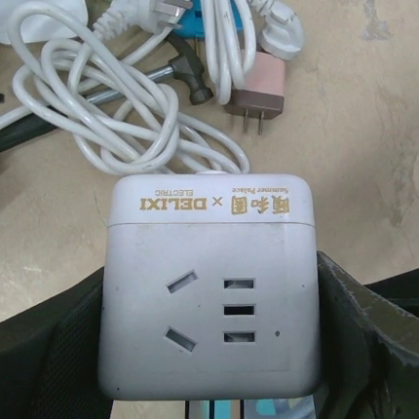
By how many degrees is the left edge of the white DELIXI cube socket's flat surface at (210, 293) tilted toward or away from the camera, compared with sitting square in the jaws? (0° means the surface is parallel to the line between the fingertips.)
1° toward
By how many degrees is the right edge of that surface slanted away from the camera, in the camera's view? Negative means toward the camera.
-3
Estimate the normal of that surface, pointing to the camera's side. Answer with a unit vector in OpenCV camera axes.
[-0.05, -0.16, -0.99]
